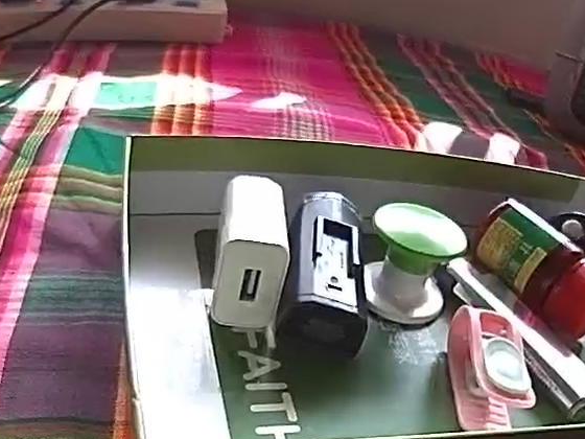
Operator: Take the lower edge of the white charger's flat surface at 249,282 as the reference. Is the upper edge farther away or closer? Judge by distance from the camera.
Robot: closer
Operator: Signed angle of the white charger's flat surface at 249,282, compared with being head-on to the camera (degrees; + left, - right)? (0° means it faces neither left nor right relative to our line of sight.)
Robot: -3
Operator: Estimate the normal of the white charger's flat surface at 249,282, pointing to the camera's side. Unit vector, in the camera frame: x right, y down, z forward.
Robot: (0.09, 0.50, -0.86)
